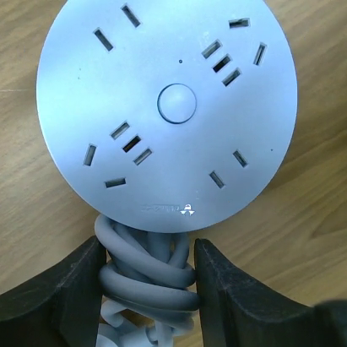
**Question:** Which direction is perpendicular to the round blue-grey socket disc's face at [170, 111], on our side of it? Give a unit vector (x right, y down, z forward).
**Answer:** [0.16, 0.17, -0.97]

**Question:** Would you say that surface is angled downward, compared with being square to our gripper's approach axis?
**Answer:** No

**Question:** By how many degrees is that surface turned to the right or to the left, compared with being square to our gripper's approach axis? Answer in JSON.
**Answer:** {"direction": "right", "degrees": 10}

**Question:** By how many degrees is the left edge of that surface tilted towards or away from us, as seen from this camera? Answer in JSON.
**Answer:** {"direction": "towards", "degrees": 9}

